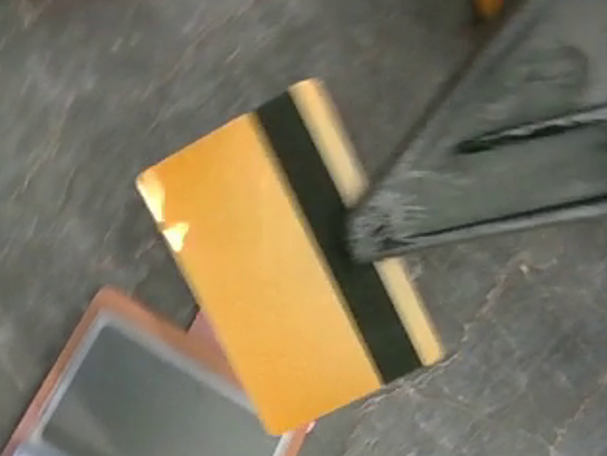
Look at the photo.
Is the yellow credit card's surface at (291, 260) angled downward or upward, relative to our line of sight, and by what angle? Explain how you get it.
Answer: Normal (right, down, forward): (0.12, 0.00, -0.99)
Result: 2° downward.
